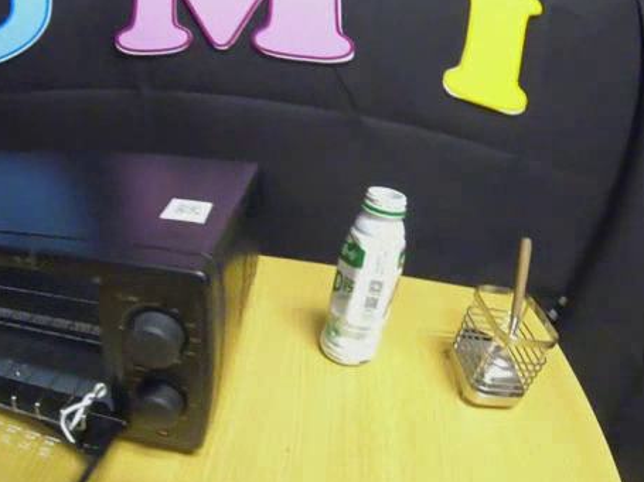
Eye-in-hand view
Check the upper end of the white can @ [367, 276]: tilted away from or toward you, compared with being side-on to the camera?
toward me

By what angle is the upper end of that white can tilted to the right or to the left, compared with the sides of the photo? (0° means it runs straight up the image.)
to the right by 13°

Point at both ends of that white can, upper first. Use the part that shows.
[385, 187] and [343, 364]

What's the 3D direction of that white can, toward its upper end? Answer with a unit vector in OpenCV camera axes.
x=0.15, y=-0.94, z=-0.31

